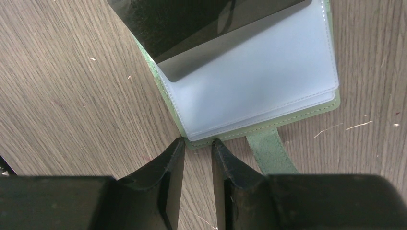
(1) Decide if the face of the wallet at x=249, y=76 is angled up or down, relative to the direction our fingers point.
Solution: up
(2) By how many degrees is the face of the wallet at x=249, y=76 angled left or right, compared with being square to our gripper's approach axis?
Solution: left by 2°
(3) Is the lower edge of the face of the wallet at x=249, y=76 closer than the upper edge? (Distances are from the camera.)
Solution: no
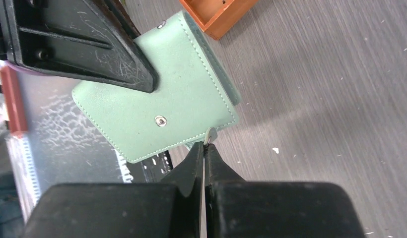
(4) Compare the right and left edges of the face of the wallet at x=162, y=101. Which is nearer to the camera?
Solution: the right edge
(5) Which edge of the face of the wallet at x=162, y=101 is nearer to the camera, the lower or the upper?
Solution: the upper edge
